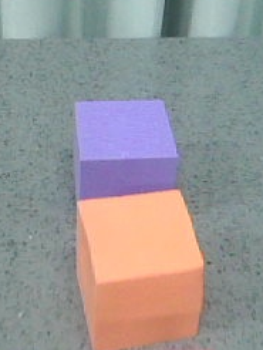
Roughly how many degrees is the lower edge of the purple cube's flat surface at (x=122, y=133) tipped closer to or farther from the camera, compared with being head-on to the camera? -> Closer by 51°.
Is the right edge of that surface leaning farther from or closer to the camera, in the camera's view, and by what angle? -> Farther by 4°.
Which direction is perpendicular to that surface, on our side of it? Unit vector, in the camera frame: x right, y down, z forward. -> x=0.05, y=-0.74, z=-0.67
